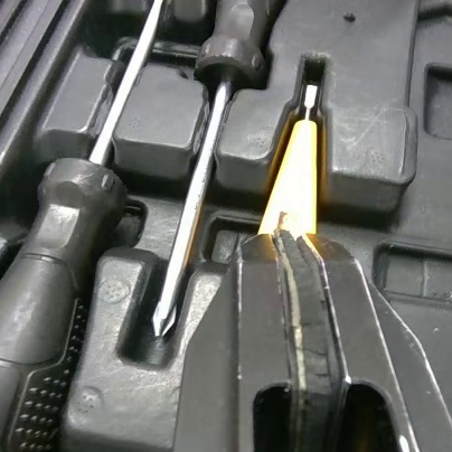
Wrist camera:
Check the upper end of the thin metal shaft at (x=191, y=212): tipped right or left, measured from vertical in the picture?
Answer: Right
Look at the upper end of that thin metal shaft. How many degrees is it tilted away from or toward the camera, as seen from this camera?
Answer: 31° away from the camera
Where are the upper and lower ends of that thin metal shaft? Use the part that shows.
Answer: (x=225, y=82) and (x=158, y=336)
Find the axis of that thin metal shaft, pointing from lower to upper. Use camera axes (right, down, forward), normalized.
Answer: [0.20, -0.86, 0.47]
